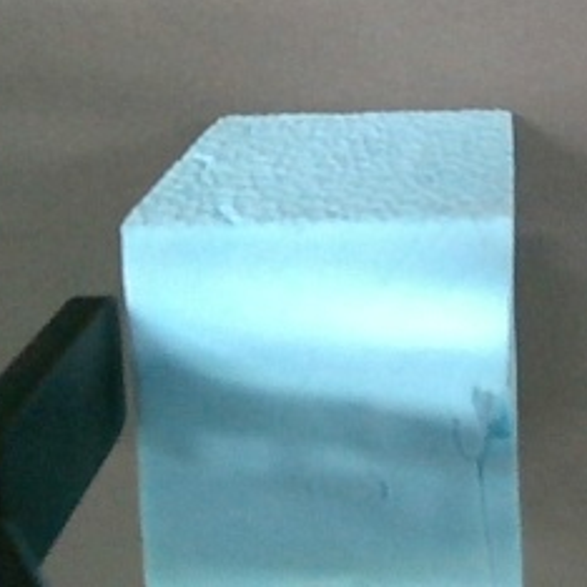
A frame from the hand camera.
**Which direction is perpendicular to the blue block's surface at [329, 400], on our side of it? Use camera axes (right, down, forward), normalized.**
(-0.22, 0.36, -0.91)

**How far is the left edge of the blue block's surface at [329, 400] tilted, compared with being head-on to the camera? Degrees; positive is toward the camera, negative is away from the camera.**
-12

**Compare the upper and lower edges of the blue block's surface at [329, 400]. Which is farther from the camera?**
lower

